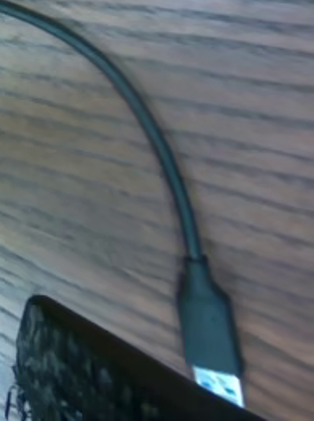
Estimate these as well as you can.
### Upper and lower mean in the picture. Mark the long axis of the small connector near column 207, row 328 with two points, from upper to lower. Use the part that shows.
column 194, row 258 and column 223, row 403

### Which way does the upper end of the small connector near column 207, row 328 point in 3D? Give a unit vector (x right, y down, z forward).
x=-0.12, y=-0.96, z=-0.24

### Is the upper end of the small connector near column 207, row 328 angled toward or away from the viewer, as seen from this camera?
toward the viewer

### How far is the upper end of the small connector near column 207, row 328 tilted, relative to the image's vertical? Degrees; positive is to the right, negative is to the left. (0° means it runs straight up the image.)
-11

